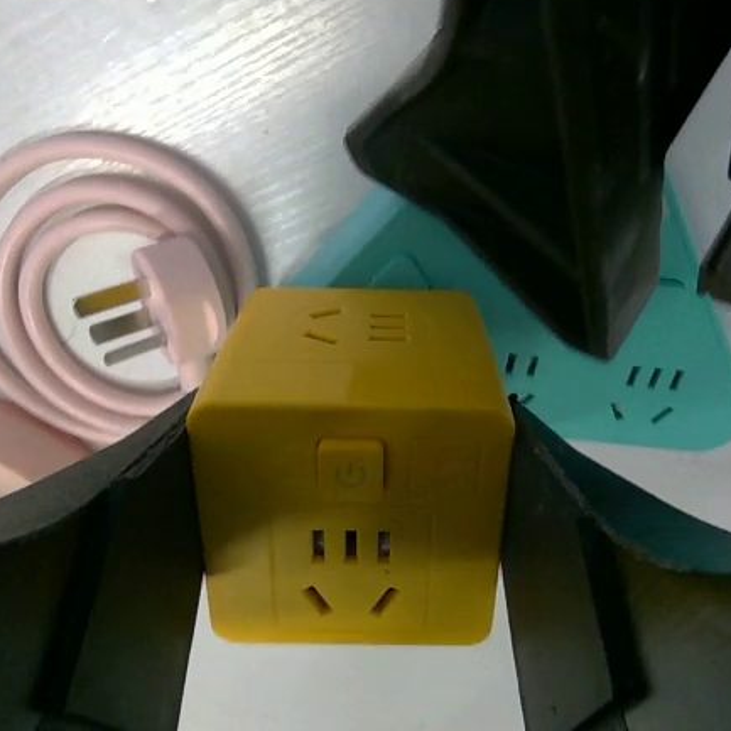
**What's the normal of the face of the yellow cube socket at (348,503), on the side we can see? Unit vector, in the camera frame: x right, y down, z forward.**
[-0.04, 0.40, -0.92]

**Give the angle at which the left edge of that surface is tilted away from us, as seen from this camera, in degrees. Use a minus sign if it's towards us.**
4

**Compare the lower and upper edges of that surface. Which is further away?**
lower

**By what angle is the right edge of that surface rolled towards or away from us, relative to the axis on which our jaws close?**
0 degrees

